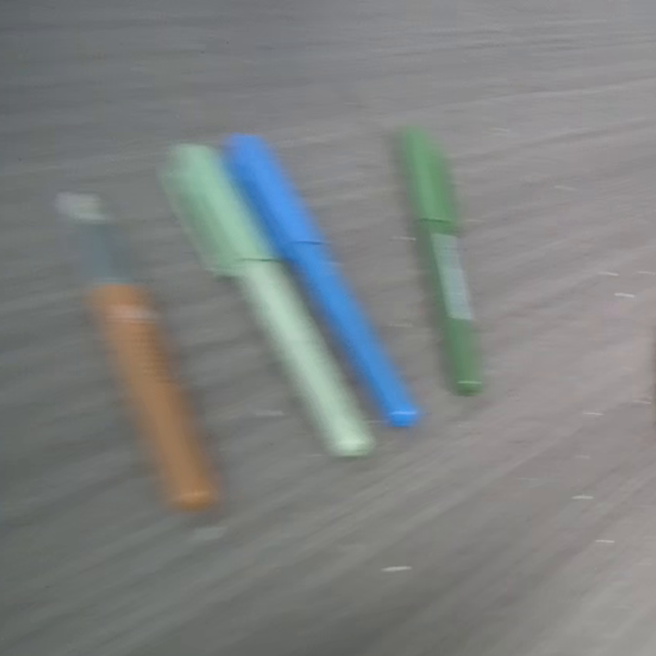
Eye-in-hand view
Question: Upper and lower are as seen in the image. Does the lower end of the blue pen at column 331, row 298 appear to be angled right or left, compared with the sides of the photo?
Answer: right

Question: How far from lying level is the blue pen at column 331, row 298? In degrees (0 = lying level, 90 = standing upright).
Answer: 1°

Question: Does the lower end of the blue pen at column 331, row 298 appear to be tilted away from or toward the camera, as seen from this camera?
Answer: toward

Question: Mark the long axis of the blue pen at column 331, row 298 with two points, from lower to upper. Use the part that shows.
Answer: column 409, row 426 and column 233, row 135

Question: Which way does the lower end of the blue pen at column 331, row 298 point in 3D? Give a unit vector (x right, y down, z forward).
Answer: x=0.35, y=0.72, z=-0.60

